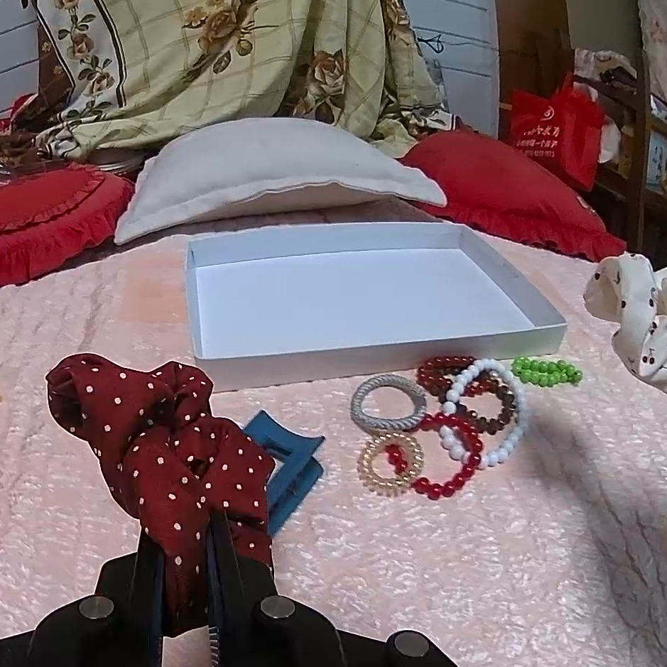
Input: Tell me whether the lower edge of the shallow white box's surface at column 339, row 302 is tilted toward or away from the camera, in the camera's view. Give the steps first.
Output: Normal (right, down, forward): [0.07, -0.80, -0.60]
Result: Toward the camera.
